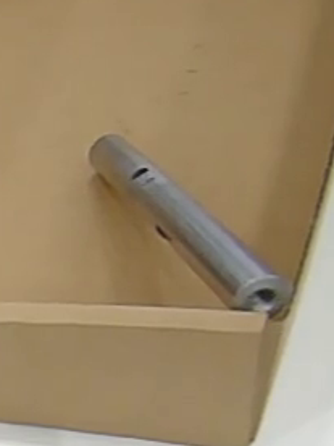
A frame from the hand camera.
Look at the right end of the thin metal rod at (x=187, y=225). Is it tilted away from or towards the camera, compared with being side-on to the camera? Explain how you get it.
Ends: right (x=277, y=316); left (x=97, y=141)
Axis, left to right (right, down, forward): x=0.35, y=0.39, z=-0.85
Result: towards
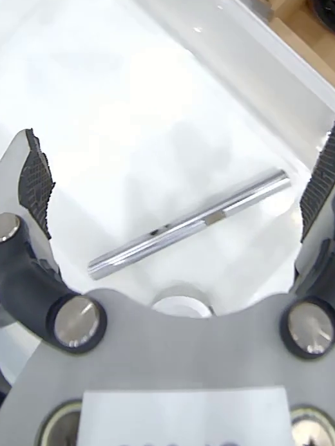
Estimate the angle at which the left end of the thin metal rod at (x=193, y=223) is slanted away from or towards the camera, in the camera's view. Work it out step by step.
Ends: left (x=87, y=273); right (x=288, y=177)
Axis, right to left (right, down, forward): x=-0.89, y=0.40, z=0.23
Result: away by 10 degrees
